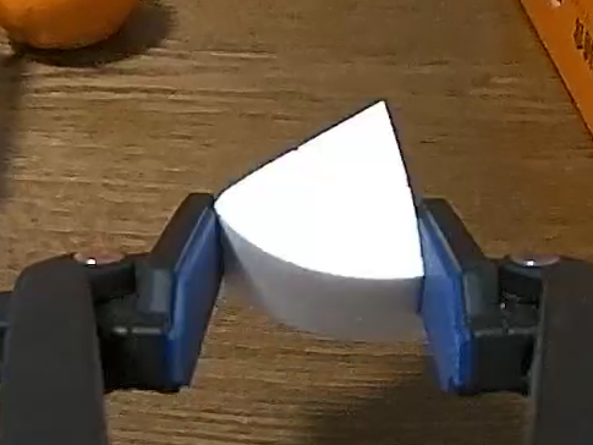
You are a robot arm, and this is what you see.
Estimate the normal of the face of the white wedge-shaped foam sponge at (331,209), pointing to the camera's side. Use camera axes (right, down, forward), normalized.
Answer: x=-0.04, y=-0.73, z=-0.68
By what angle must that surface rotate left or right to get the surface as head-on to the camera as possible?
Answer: Turn it right by 1°.
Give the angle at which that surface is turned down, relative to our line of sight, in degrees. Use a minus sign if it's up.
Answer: -48
